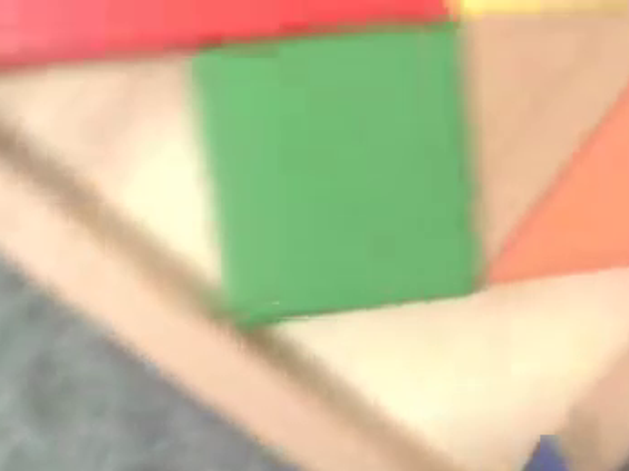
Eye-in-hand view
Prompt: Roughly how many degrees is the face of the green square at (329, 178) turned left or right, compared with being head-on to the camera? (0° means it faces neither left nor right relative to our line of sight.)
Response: left by 5°

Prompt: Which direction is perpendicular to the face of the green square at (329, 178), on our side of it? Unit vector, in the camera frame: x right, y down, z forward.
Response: (-0.11, 0.03, -0.99)

